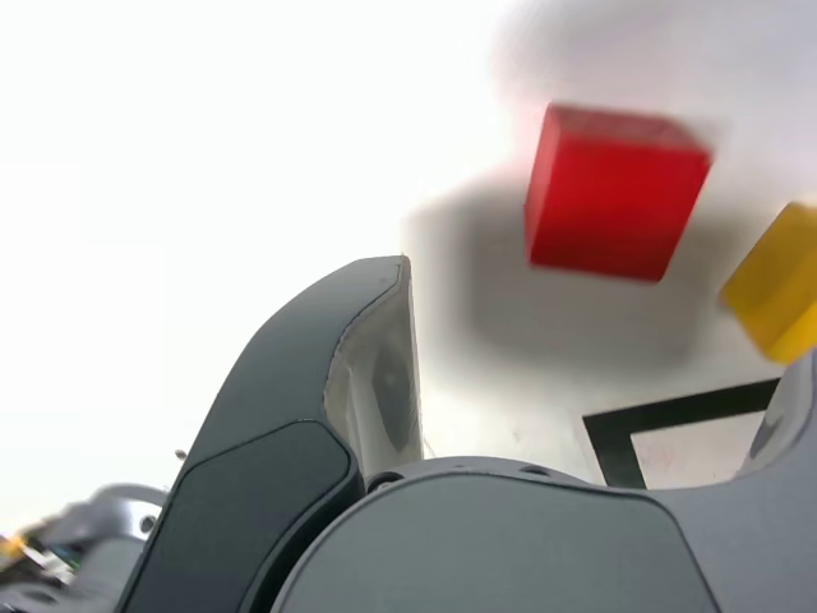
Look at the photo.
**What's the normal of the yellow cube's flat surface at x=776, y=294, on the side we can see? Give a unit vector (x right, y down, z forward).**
(-0.96, -0.28, -0.08)

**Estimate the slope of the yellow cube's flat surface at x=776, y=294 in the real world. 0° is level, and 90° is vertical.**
87 degrees.

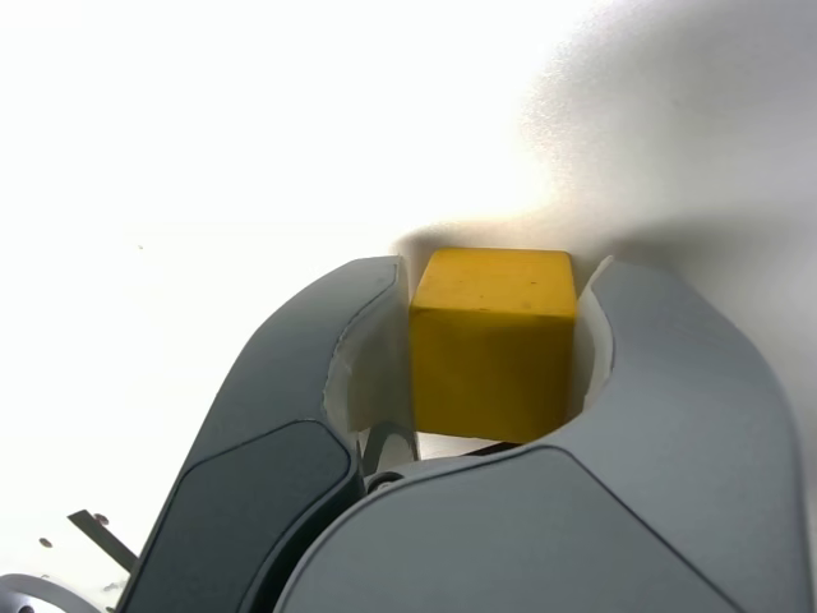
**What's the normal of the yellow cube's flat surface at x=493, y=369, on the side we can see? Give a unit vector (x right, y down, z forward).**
(-0.25, 0.30, -0.92)

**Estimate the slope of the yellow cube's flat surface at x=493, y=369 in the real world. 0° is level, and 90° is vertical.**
10 degrees.

